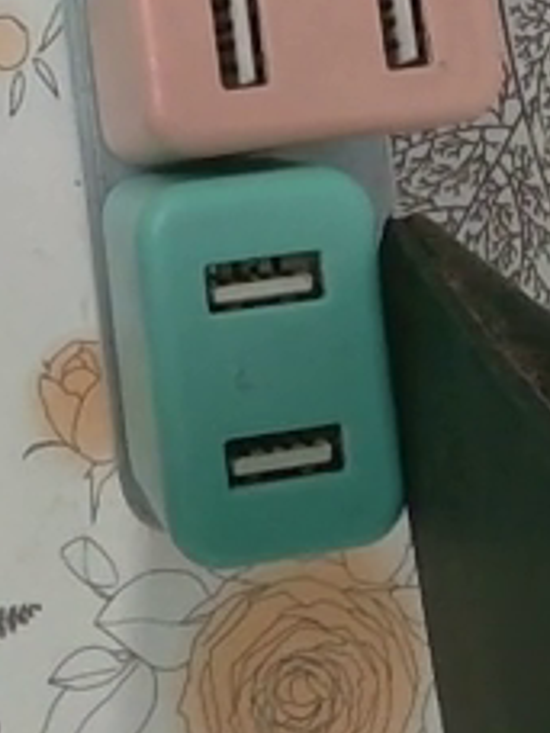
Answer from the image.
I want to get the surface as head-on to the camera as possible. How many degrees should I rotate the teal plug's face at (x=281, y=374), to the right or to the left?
Turn it left by 11°
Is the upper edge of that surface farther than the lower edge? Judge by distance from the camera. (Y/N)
N
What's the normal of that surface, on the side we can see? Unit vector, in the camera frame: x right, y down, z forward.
x=0.19, y=0.18, z=-0.97
